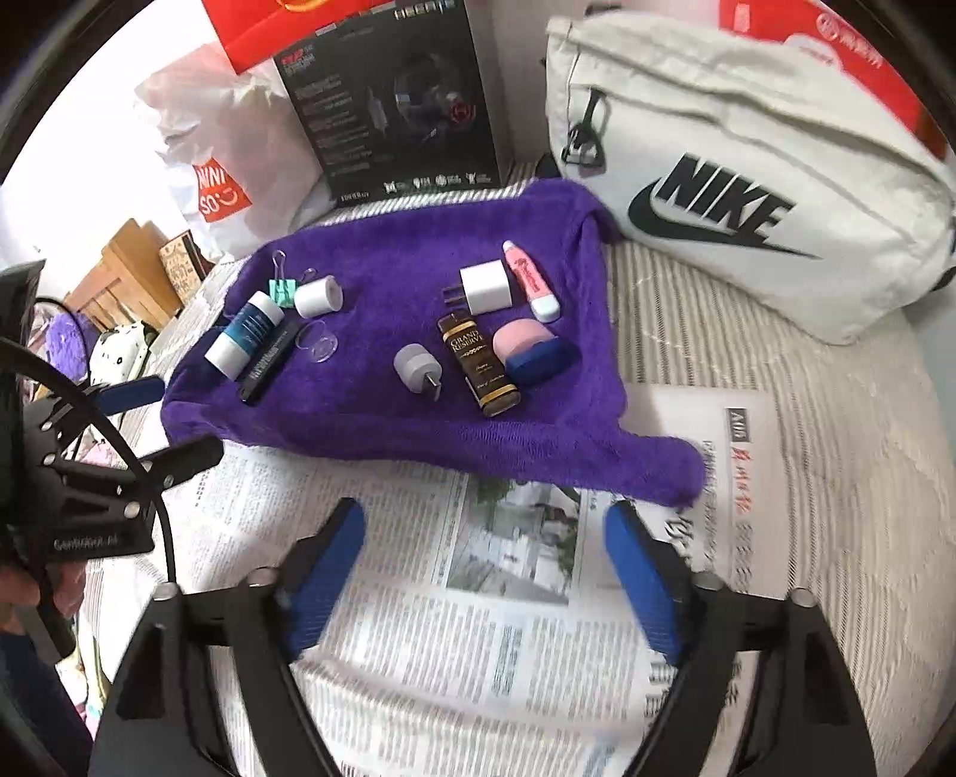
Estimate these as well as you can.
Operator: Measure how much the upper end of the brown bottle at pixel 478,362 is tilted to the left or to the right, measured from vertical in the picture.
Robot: 30° left.
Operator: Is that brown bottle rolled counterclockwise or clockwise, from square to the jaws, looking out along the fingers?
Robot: CCW.
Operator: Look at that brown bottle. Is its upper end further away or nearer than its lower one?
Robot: Further away.
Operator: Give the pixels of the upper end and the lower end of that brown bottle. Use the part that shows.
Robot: 450,313 and 505,411
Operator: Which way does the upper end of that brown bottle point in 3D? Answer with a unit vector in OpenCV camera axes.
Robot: x=-0.40, y=-0.74, z=0.55
